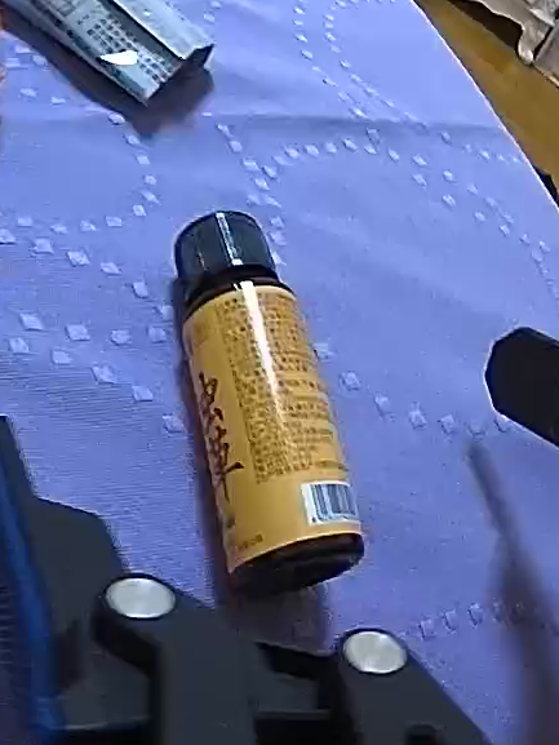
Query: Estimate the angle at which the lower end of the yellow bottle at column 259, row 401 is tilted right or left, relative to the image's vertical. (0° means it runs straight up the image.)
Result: 15 degrees right
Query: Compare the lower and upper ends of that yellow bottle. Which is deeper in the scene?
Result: Upper
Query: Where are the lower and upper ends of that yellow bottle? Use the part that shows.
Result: column 301, row 589 and column 203, row 216
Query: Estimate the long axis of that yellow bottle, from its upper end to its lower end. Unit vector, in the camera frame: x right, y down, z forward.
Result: (0.27, 0.84, -0.46)
